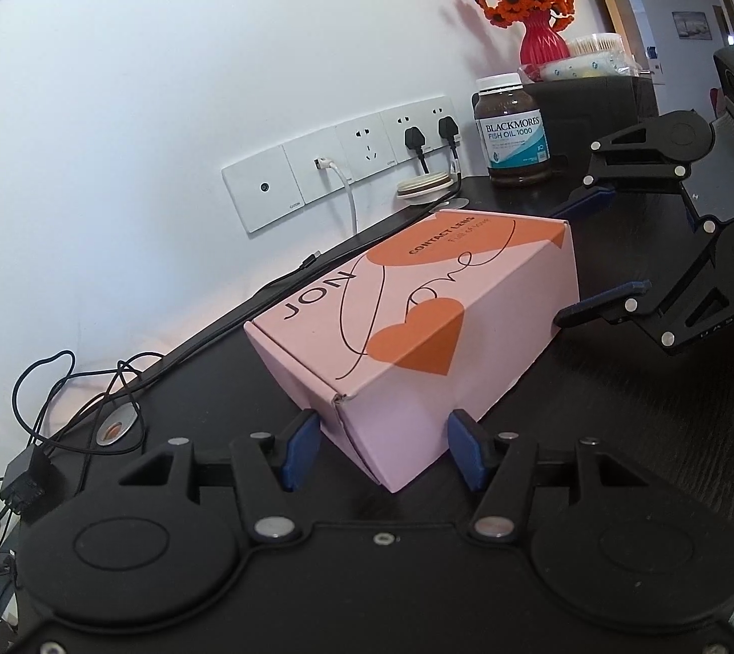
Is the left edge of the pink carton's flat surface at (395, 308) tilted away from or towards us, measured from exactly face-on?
Away
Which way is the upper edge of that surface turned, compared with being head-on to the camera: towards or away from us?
Away
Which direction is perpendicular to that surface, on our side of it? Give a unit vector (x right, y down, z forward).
[-0.30, -0.80, -0.52]
